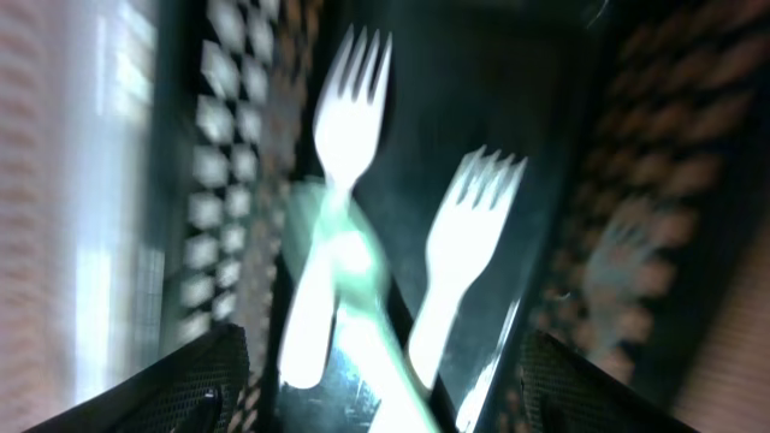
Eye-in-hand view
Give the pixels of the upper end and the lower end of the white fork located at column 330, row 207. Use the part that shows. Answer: column 366, row 28 and column 296, row 387
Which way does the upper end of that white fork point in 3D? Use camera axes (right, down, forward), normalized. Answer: [0.22, -0.94, -0.27]
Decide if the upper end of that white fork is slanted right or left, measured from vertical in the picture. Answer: Right.
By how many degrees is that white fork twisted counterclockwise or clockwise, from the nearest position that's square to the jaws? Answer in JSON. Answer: {"direction": "clockwise", "degrees": 13}
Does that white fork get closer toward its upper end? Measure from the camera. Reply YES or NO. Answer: YES
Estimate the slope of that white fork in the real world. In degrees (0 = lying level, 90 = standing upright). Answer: 2 deg.
